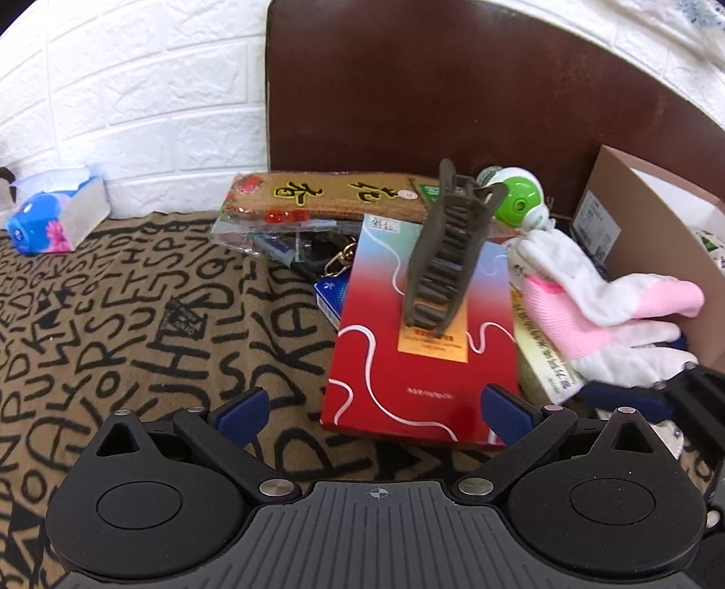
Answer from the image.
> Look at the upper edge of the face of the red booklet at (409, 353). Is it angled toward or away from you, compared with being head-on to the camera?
Away.
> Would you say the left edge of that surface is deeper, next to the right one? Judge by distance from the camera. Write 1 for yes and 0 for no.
0
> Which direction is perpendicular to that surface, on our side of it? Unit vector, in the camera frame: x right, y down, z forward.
x=0.12, y=-0.53, z=-0.84
